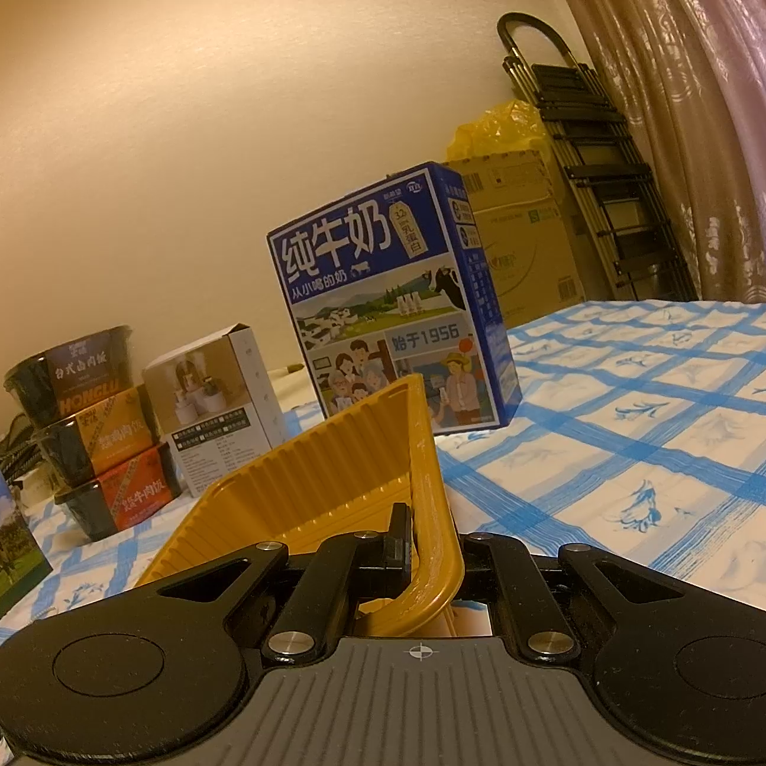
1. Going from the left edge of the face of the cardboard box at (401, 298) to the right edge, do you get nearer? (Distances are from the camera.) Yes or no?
Yes.
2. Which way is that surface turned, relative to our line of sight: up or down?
Down.
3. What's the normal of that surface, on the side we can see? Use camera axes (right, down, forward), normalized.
[-0.45, 0.31, -0.84]
